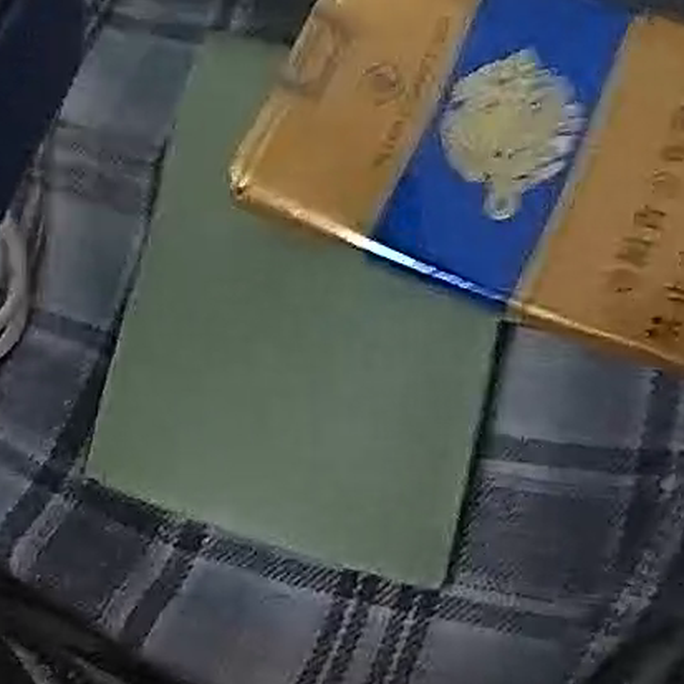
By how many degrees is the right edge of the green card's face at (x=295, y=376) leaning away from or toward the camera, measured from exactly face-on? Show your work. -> Normal (right, down, forward): [-0.38, -0.02, -0.93]
Result: toward by 25 degrees
